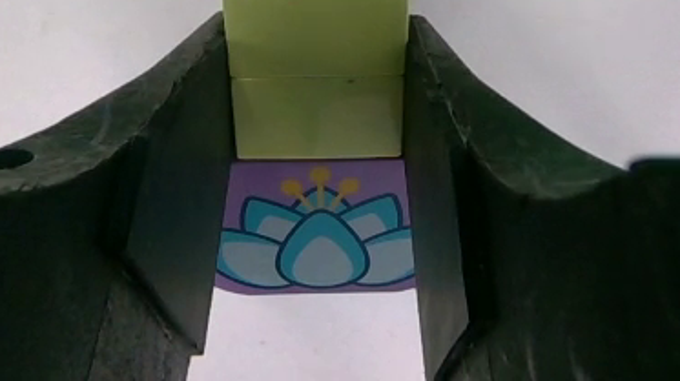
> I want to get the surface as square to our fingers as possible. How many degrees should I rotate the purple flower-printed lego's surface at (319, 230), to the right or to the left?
turn it 4 degrees left
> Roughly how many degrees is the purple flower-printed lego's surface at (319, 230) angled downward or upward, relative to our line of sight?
44 degrees down
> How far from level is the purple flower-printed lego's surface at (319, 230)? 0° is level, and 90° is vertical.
3 degrees
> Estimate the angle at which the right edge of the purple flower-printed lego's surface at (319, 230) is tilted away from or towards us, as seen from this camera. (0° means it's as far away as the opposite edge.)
2 degrees away
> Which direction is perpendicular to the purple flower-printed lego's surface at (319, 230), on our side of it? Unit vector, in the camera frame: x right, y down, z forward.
[0.04, 0.66, -0.75]
